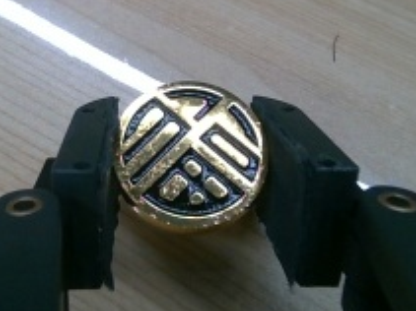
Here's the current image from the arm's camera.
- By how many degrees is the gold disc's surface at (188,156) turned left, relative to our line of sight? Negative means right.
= -4
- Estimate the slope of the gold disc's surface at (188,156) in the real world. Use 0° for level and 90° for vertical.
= 1 degree
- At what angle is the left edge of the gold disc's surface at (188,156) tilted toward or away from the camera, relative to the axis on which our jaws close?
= away by 2 degrees
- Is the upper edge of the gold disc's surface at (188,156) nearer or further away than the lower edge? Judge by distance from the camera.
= further away
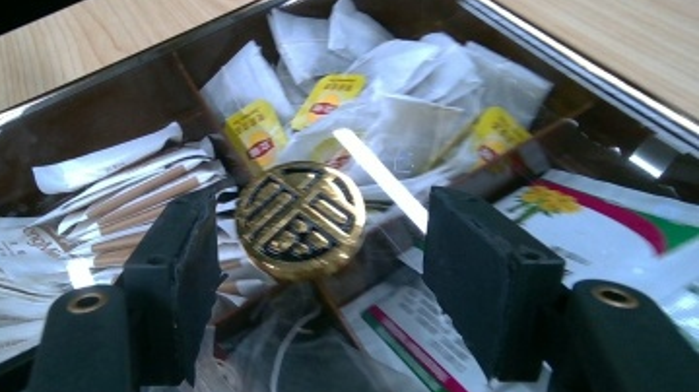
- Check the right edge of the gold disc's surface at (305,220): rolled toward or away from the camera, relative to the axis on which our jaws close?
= toward
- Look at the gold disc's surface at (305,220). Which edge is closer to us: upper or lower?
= lower
